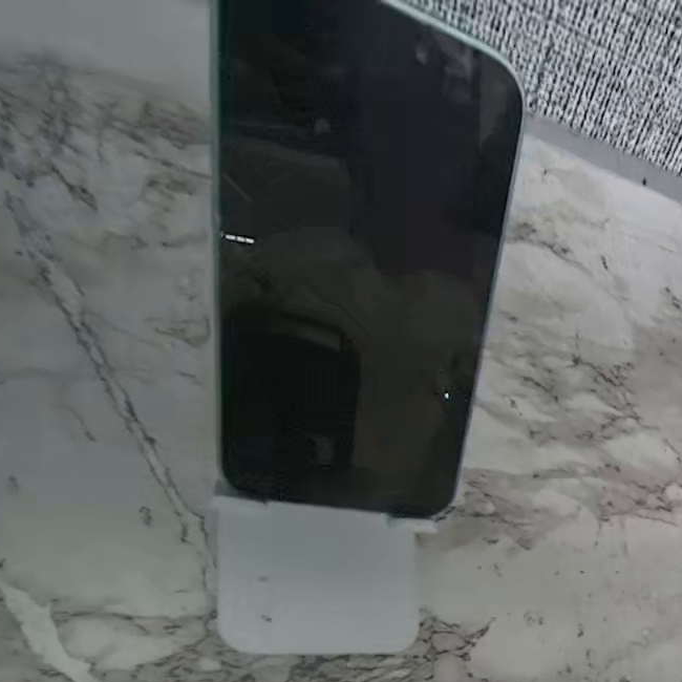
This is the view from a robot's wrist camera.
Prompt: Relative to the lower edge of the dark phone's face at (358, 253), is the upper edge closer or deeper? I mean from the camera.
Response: Closer

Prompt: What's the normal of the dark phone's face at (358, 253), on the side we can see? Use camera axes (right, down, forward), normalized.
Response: [0.01, 0.41, -0.91]

